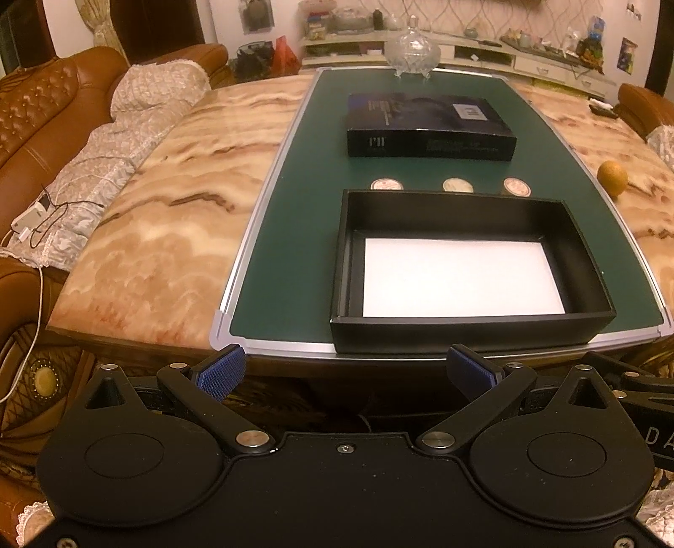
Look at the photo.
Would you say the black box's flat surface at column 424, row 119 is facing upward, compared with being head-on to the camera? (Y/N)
Y
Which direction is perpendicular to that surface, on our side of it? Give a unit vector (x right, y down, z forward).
[-0.09, -0.59, -0.80]
